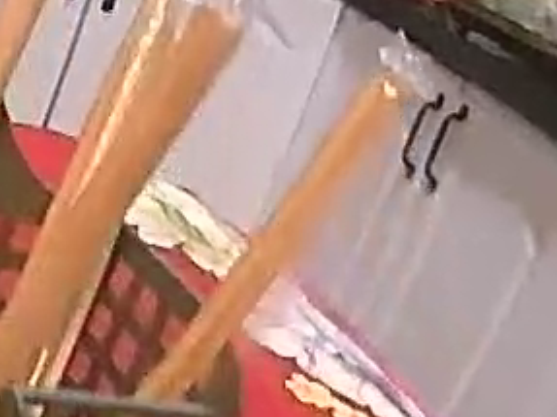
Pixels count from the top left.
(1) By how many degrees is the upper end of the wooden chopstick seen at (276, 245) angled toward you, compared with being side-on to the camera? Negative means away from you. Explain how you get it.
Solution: Ends: upper (394, 79); lower (150, 407)
Axis, lower to upper (right, down, forward): (0.61, -0.79, -0.10)
Result: 7
